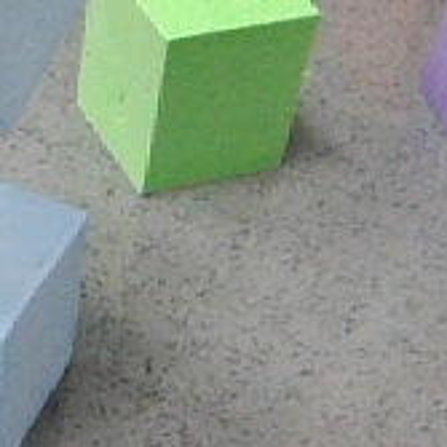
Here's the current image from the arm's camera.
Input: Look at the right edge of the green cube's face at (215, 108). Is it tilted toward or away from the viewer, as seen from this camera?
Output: away
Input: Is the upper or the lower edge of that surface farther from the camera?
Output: lower
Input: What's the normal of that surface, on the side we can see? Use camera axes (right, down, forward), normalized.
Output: x=0.47, y=0.60, z=-0.65
